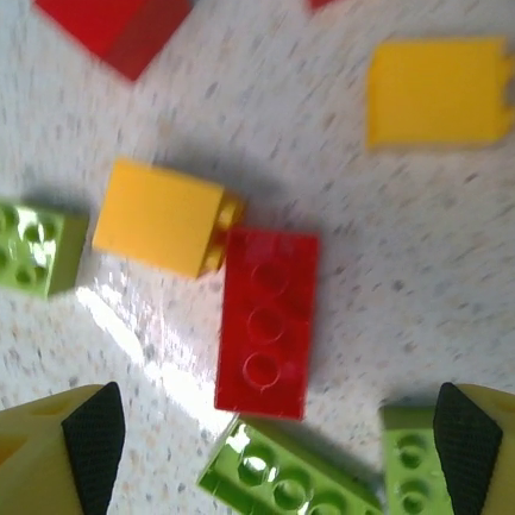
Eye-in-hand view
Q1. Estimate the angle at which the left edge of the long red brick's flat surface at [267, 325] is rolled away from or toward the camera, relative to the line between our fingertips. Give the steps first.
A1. Normal (right, down, forward): x=-0.13, y=0.08, z=-0.99
Line between the fingertips: x=1.00, y=-0.01, z=-0.04
Result: 5° away from the camera

